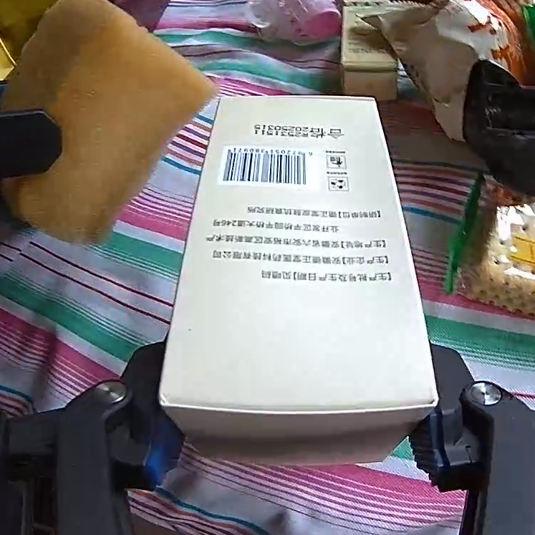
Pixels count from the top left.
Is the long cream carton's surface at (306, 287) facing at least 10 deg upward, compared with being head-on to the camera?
yes
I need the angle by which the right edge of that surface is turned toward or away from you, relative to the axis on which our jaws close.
away by 1 deg
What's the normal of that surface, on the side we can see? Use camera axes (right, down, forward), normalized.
(-0.03, -0.58, -0.82)
